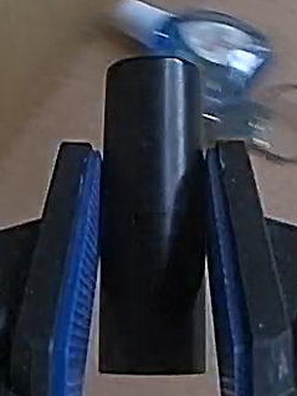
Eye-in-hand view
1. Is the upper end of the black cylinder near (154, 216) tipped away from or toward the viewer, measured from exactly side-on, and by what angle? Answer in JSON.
{"direction": "away", "degrees": 3}
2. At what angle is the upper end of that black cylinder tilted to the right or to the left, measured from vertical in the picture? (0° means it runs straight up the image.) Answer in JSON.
{"direction": "left", "degrees": 1}
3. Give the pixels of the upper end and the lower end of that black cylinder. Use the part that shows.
(150, 57) and (157, 375)
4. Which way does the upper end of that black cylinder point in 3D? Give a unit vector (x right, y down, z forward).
[-0.02, -1.00, 0.08]
